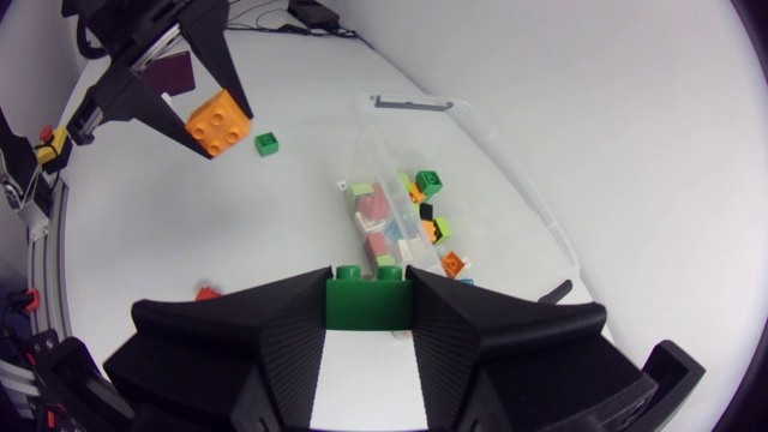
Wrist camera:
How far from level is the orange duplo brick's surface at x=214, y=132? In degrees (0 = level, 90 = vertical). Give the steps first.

Normal (right, down, forward): [0.29, 0.65, -0.70]
Up: [0.31, -0.53, -0.79]
Result: 73 degrees

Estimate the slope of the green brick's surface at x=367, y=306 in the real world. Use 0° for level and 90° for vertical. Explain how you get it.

Normal (right, down, forward): [0.04, 0.00, -1.00]
Up: [0.31, -0.53, -0.79]
Result: 37 degrees

